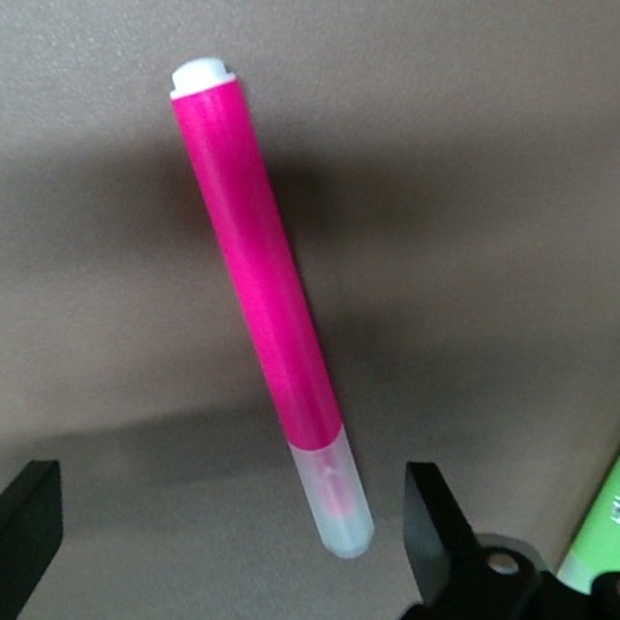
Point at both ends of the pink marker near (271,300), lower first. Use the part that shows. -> (355,556) and (192,61)
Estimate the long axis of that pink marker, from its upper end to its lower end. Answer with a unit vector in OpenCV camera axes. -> x=0.27, y=0.87, z=0.40
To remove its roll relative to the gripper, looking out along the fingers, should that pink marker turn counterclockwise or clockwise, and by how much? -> turn it CW by 16 degrees
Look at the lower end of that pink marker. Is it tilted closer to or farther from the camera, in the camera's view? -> farther
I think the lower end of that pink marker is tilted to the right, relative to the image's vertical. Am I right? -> yes
